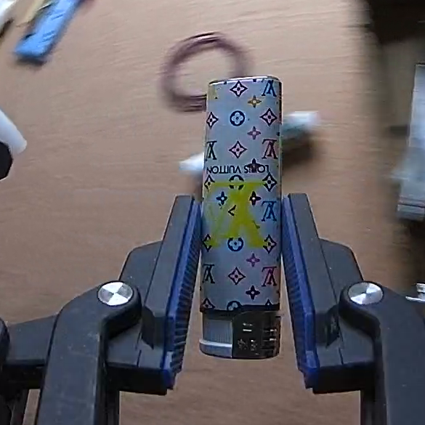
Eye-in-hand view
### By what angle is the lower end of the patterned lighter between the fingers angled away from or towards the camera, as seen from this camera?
Towards by 4°

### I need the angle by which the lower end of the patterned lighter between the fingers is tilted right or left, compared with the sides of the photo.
0°

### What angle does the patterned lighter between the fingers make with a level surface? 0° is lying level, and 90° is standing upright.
9°

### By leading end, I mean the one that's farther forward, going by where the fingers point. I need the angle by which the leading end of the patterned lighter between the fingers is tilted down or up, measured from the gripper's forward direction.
Up by 55°

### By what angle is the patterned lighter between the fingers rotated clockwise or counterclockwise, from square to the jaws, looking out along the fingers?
Clockwise by 1°

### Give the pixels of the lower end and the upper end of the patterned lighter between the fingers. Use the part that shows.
x=238, y=359 and x=241, y=76

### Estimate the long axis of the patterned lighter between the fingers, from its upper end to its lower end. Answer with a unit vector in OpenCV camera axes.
x=-0.02, y=1.00, z=-0.08

